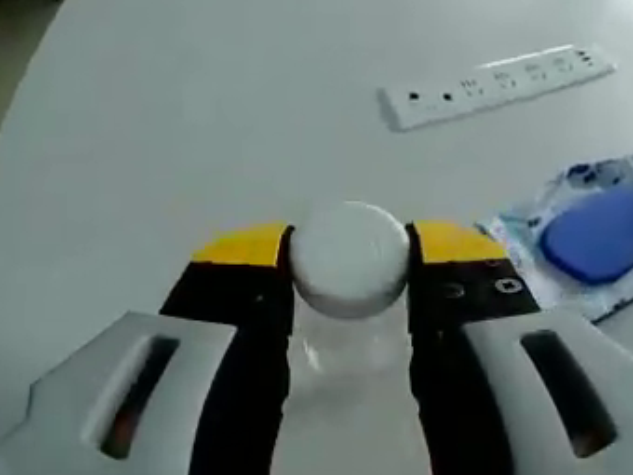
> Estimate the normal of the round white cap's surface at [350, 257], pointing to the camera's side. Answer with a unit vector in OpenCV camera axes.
(-0.05, -0.13, -0.99)
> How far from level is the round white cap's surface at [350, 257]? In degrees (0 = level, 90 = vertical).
16°.
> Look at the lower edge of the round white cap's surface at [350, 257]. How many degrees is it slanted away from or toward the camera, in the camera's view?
4° toward the camera.
